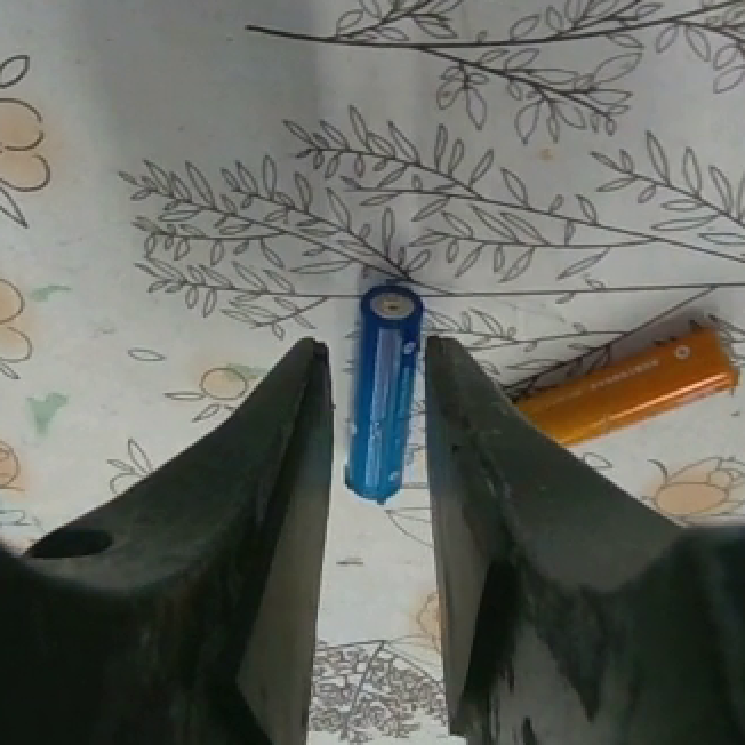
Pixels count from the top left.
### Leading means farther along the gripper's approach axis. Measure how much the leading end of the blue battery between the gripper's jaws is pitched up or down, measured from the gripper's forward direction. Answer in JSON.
{"direction": "up", "degrees": 65}

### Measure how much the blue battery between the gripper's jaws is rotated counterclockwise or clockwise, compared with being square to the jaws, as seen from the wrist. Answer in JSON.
{"direction": "clockwise", "degrees": 7}

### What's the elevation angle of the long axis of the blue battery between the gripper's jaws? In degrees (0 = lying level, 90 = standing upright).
11°

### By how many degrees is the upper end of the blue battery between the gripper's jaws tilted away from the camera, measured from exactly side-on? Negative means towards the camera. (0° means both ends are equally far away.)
-35

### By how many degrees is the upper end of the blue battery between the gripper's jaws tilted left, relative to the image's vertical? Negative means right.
-7

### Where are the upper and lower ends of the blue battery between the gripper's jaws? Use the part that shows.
(396, 286) and (371, 501)

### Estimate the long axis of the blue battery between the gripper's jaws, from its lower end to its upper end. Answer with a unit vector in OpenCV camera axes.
[0.09, -0.83, -0.55]

